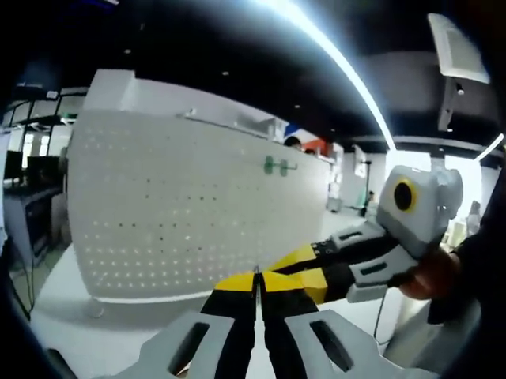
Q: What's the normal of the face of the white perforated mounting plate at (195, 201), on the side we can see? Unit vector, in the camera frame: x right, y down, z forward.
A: [0.58, 0.11, -0.81]
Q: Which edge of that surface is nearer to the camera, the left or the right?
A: the left edge
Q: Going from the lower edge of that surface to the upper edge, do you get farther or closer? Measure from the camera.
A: closer
